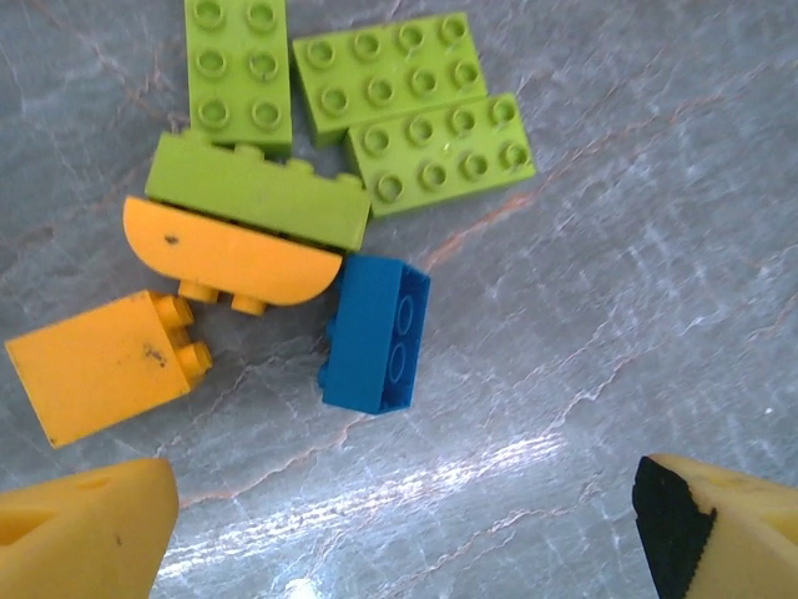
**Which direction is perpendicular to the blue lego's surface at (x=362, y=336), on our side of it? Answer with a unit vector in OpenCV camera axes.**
(-0.18, -0.09, -0.98)

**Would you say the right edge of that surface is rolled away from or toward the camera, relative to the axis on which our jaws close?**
Toward.

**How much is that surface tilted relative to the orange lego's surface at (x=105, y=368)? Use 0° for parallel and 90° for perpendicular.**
24°.

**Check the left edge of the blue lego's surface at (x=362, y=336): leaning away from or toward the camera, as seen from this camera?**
Away.

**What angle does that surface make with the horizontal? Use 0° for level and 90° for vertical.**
24°.

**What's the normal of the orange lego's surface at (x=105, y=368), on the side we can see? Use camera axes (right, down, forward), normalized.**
(0.24, -0.03, -0.97)

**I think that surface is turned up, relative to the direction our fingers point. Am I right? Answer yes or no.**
Yes.

